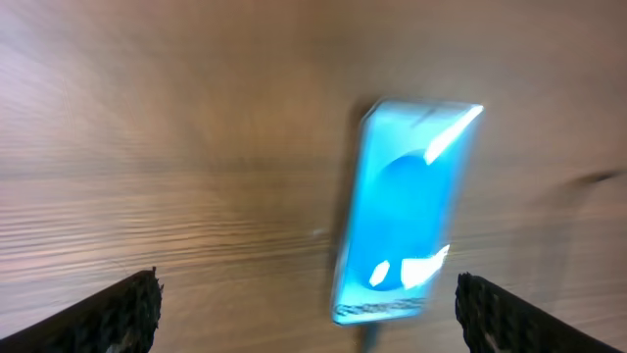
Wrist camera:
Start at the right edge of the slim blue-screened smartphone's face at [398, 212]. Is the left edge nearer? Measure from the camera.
yes
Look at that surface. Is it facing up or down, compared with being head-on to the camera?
down
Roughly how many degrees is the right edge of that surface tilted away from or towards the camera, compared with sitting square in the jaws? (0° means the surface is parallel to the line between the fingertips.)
away by 17 deg
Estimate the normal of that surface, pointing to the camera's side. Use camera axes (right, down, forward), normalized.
x=0.29, y=0.32, z=-0.90
